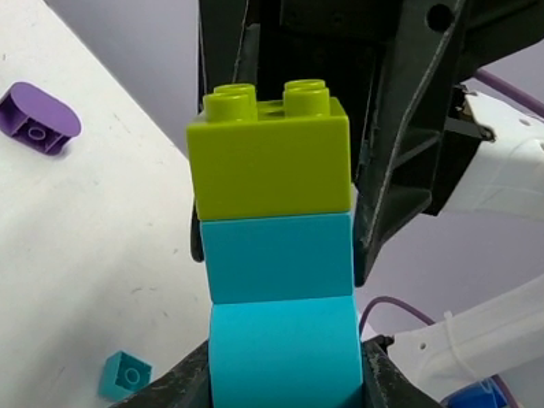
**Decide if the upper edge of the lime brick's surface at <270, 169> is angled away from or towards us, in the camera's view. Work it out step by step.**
Normal (right, down, forward): x=-0.04, y=0.33, z=-0.94
Result: Towards us

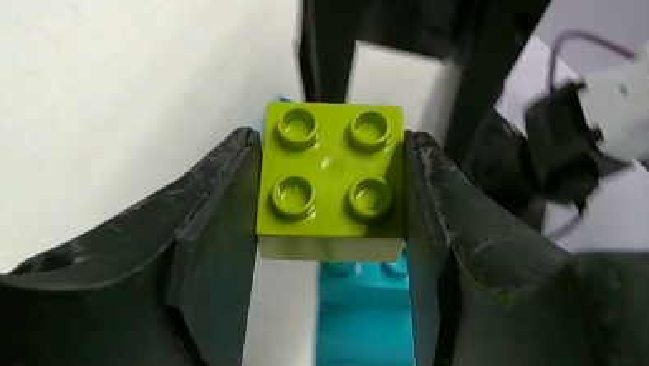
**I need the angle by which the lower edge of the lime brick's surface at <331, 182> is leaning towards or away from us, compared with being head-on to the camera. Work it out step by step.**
Normal (right, down, forward): x=0.01, y=-0.36, z=-0.93
Result: 21° towards us

